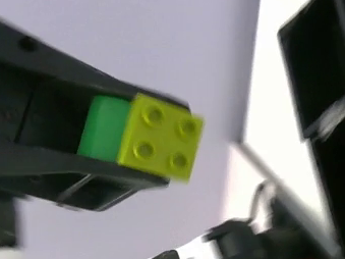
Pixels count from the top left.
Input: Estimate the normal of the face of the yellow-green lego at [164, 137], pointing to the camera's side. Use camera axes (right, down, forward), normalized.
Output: [0.24, -0.11, -0.97]
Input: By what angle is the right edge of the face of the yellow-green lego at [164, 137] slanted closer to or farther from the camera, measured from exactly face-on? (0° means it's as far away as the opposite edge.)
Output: Farther by 13 degrees.
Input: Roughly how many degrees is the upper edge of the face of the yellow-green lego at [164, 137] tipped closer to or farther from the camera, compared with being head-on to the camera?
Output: Farther by 5 degrees.
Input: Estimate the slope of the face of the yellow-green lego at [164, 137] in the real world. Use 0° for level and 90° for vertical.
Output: 90 degrees.
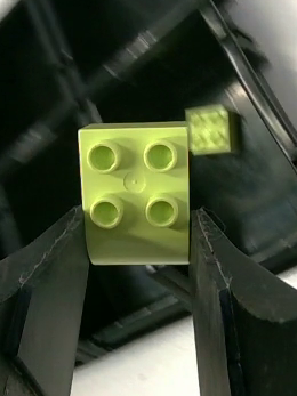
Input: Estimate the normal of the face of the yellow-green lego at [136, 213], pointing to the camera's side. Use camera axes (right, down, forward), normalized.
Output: [-0.04, 0.33, -0.94]
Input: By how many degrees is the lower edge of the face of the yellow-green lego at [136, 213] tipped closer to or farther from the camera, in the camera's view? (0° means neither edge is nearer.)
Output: Farther by 21 degrees.
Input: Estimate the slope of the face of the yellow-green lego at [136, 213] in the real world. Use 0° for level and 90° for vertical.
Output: 35 degrees.
